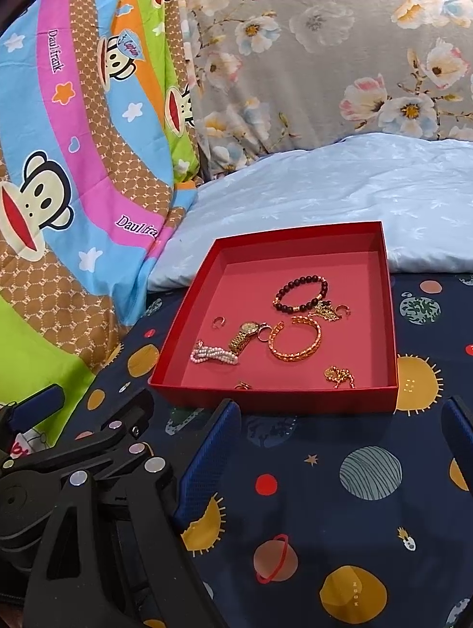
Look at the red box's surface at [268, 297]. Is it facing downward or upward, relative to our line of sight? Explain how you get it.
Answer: Normal (right, down, forward): x=-0.36, y=-0.66, z=-0.66
Result: up
